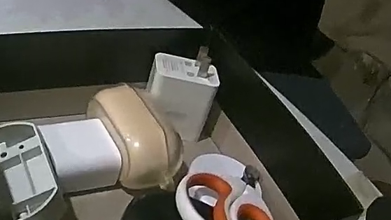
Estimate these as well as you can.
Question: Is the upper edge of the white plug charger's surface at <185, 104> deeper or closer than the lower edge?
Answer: closer

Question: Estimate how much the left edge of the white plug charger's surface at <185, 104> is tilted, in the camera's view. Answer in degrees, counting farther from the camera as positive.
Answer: -8

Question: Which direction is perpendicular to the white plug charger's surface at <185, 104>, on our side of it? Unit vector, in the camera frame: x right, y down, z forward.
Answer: [0.13, 0.58, -0.81]

